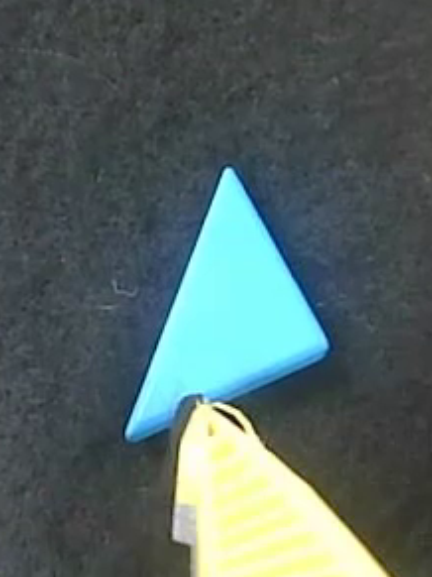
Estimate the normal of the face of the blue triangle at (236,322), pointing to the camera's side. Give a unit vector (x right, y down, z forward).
[-0.05, -0.24, -0.97]
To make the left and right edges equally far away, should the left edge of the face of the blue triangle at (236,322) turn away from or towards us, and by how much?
Turn it 2° towards us.
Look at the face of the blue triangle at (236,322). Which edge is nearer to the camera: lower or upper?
Lower.
